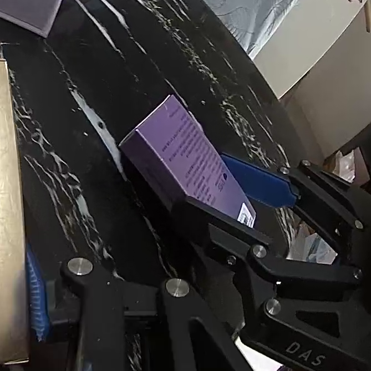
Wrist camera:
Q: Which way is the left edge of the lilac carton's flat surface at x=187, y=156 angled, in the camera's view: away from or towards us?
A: Towards.
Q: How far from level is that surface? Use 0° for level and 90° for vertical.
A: 4°.
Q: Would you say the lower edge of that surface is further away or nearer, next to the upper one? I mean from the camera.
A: Nearer.
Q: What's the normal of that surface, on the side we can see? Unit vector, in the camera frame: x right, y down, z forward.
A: x=0.71, y=-0.39, z=-0.58
